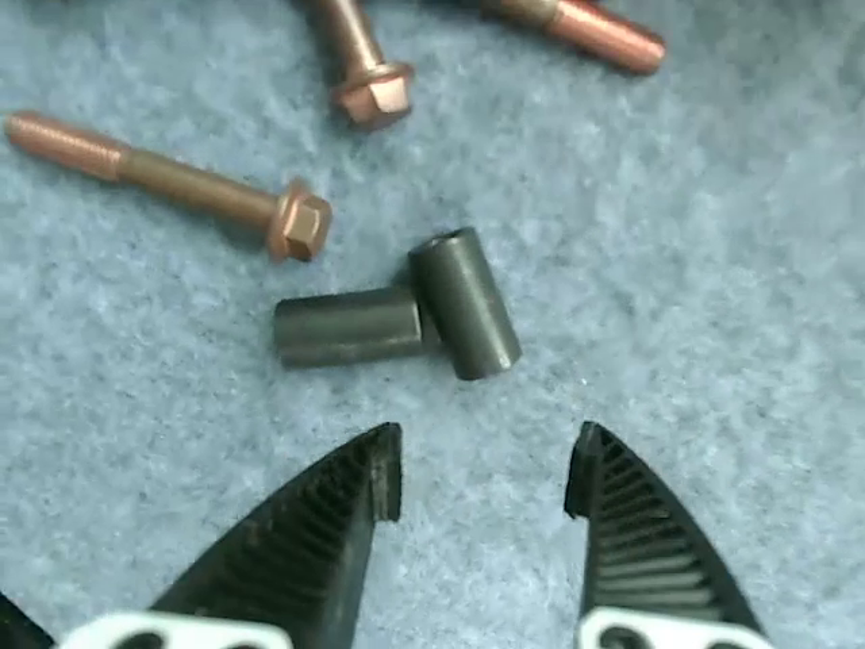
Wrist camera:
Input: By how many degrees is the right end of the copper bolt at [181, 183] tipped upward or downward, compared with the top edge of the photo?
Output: downward by 19°
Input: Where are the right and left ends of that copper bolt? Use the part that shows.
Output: [327, 233] and [5, 123]
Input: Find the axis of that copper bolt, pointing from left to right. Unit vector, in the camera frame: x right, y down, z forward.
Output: (0.95, 0.32, 0.01)
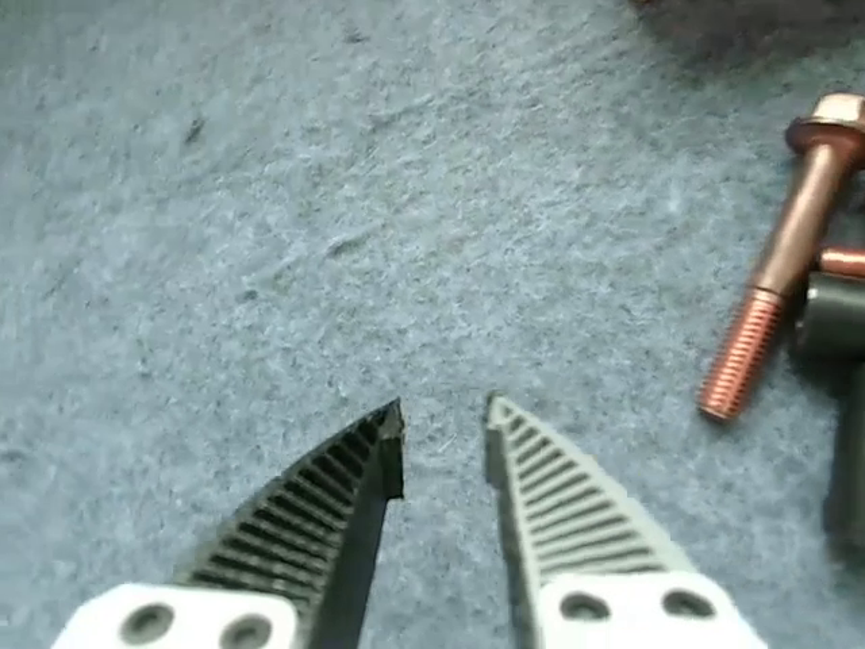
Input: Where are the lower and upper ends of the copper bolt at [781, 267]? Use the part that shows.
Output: [716, 419] and [852, 94]
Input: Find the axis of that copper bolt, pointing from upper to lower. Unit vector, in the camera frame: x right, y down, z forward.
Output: (-0.40, 0.91, -0.03)
